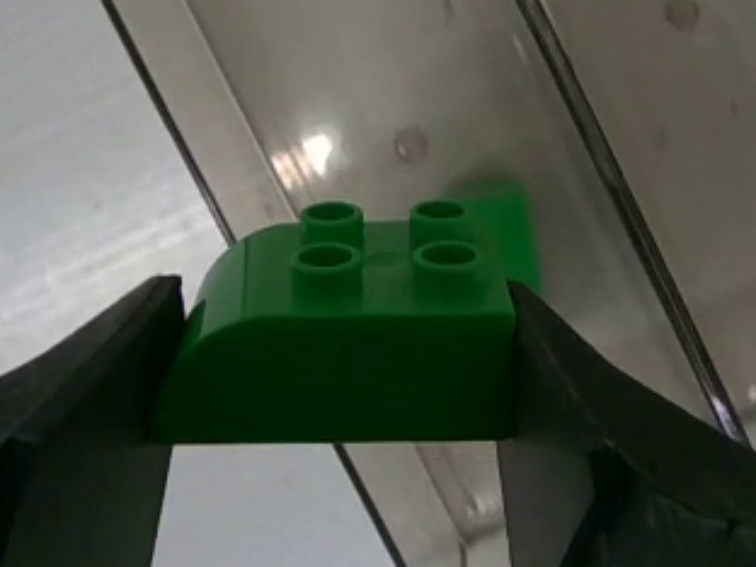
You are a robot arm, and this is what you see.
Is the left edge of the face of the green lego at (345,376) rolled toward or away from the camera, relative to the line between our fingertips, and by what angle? Toward by 3 degrees.
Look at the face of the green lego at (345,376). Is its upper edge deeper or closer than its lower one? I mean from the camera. Closer.
